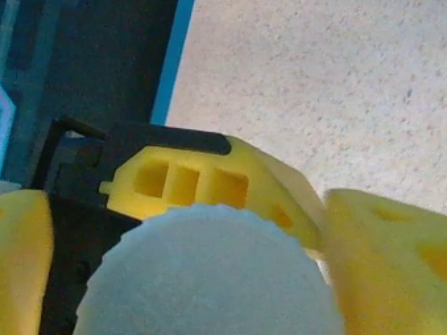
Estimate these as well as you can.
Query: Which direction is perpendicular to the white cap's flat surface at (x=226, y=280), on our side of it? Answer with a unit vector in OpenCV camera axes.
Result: (0.04, -0.33, -0.94)
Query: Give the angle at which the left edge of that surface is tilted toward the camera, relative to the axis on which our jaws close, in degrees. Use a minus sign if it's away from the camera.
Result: -1
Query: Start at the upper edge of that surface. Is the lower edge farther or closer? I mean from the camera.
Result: Closer
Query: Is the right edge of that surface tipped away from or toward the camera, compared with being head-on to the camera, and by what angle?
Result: Away by 3°
